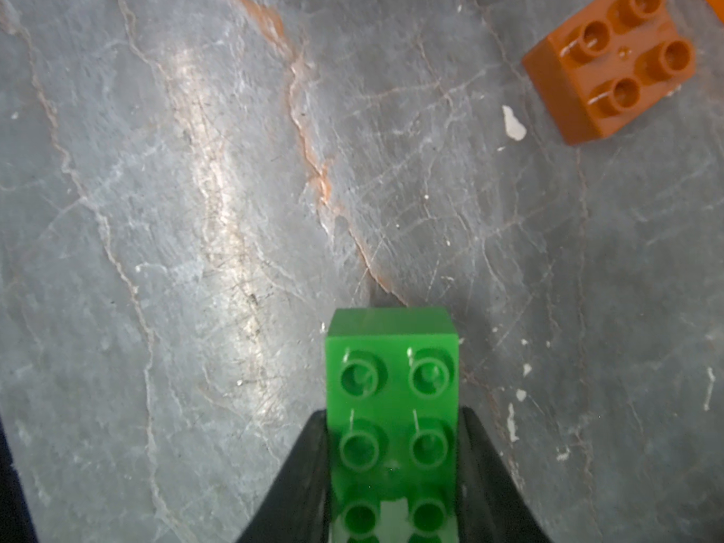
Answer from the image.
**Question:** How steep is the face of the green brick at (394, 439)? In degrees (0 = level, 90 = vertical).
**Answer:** 5 degrees

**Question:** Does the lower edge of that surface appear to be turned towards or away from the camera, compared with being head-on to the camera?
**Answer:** away

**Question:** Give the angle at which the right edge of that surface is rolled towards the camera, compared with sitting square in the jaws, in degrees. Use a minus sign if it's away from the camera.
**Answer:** 0

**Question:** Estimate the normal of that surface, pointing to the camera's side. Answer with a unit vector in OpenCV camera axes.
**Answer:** (-0.09, 0.16, -0.98)

